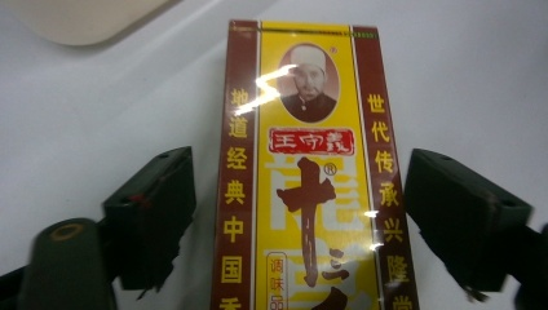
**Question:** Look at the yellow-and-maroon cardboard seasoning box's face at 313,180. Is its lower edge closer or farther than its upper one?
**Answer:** Closer.

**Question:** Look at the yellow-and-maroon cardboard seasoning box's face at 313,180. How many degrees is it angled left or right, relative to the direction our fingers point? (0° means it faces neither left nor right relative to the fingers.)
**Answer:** Right by 5°.

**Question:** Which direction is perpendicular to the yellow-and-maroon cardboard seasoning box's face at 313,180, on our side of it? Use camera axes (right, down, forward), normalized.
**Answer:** [0.07, -0.33, -0.94]

